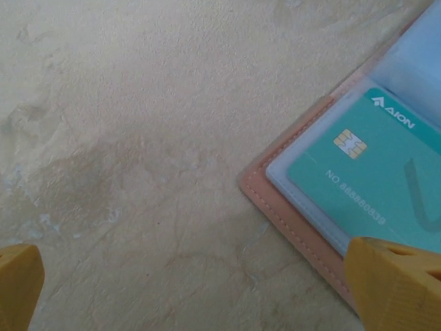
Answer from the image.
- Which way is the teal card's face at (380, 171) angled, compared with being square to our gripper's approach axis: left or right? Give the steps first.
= Normal (right, down, forward): x=-0.13, y=-0.21, z=-0.97
Fingers: x=-0.09, y=-0.50, z=0.86
Result: Left.
